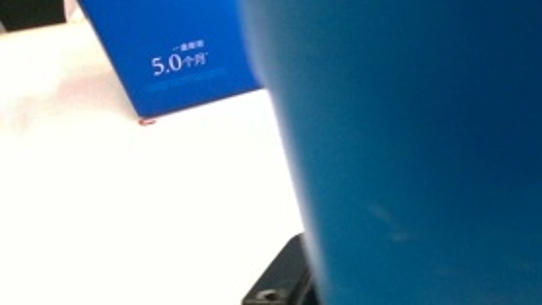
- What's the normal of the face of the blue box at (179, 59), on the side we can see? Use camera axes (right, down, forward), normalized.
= x=0.31, y=0.46, z=-0.83
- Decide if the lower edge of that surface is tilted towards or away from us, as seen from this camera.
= away
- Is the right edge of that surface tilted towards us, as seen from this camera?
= no
